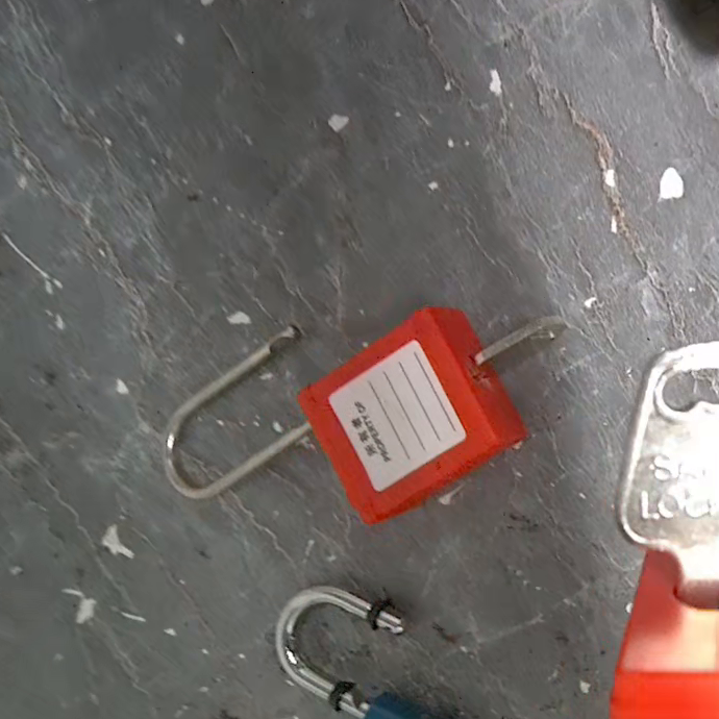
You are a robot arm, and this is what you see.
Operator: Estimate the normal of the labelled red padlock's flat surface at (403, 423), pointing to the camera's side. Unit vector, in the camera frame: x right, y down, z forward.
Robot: x=-0.56, y=0.03, z=-0.83
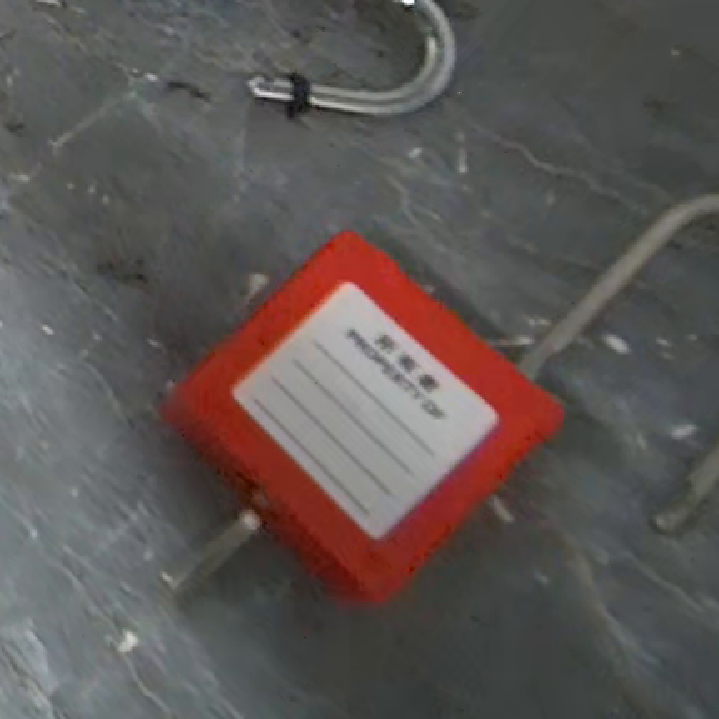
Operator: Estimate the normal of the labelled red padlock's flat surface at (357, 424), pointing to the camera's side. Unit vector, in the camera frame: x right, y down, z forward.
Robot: x=0.28, y=-0.20, z=-0.94
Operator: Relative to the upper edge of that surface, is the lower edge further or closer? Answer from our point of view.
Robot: Closer.
